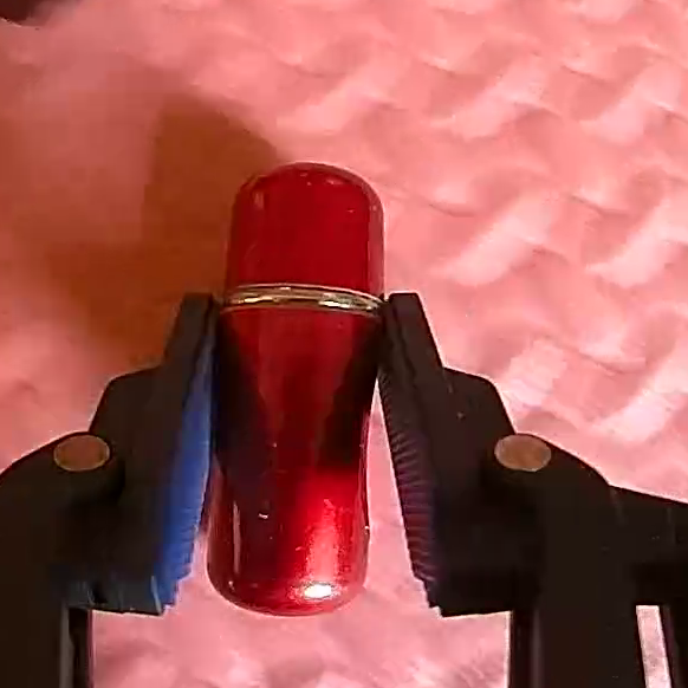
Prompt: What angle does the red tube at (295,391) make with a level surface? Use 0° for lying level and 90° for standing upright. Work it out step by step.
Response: Ends: upper (312,164); lower (277,615)
Axis, lower to upper (right, down, forward): x=0.05, y=-0.99, z=0.16
Up: x=0.00, y=-0.16, z=-0.99
Result: 0 deg

